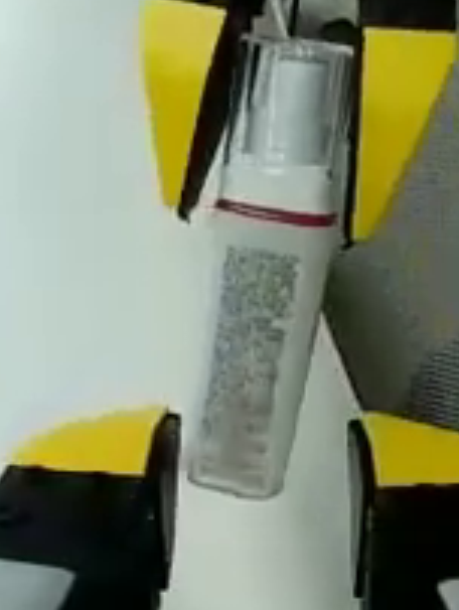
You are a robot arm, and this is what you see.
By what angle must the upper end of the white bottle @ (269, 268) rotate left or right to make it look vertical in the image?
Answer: Turn it left by 8 deg.
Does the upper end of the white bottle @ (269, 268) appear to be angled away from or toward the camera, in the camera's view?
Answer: Toward.
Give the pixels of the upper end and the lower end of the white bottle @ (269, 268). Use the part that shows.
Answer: (301, 40) and (235, 493)
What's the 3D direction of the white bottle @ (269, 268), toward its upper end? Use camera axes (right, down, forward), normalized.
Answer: (0.12, -0.92, -0.36)
